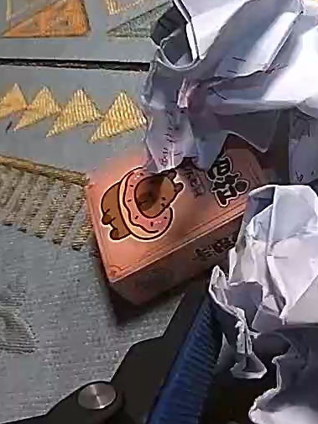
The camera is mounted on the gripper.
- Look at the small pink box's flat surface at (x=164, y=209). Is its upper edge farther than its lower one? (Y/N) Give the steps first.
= Normal (right, down, forward): x=-0.43, y=-0.47, z=-0.77
Result: Y
